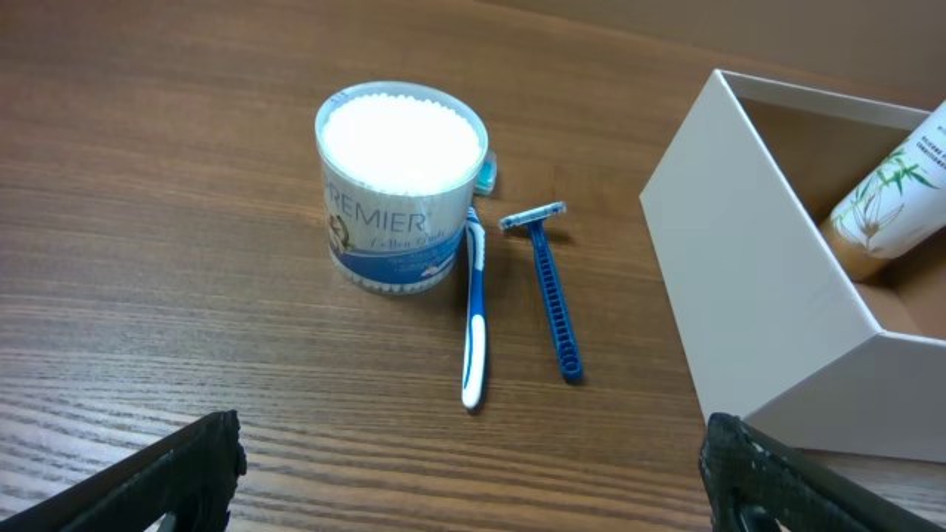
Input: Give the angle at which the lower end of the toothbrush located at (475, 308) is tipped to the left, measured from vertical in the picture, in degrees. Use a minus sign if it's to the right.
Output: 1
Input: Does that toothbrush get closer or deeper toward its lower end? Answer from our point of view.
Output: Closer.
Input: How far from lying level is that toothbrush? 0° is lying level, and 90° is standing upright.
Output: 2°.
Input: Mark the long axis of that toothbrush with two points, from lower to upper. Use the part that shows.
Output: (474, 411) and (476, 207)
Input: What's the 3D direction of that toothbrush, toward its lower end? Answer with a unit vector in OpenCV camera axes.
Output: (-0.01, 0.79, -0.61)
